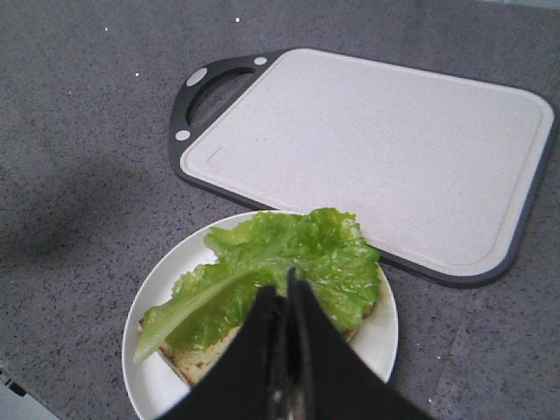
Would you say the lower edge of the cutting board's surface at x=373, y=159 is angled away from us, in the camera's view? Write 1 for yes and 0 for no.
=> 0
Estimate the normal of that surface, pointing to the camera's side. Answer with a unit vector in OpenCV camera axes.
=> x=-0.12, y=-0.64, z=-0.76
